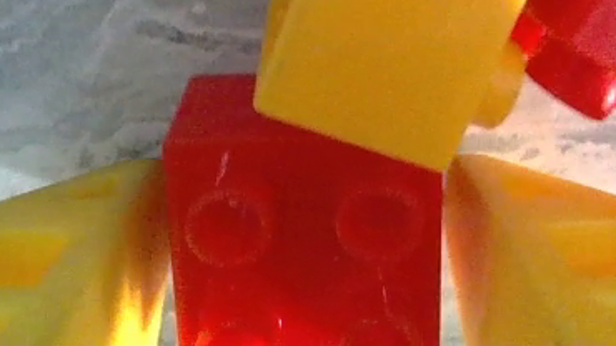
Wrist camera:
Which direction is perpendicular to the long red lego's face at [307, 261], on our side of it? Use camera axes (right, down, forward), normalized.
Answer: [-0.05, 0.47, -0.88]
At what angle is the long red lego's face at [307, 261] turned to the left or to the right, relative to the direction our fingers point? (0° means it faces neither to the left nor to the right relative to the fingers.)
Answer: to the left by 3 degrees
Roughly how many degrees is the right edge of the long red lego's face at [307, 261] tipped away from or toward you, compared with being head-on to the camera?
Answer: toward me by 3 degrees
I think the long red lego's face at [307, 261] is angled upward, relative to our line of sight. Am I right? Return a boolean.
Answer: false
